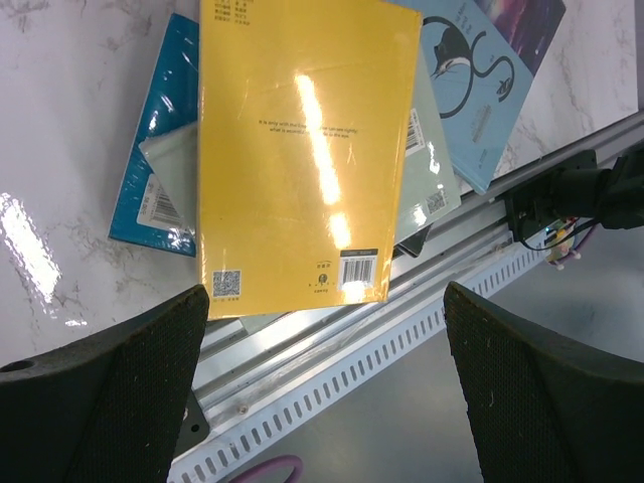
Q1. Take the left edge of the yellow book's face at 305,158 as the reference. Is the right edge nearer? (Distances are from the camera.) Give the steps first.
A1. Normal (right, down, forward): x=0.39, y=0.24, z=-0.89
Result: no

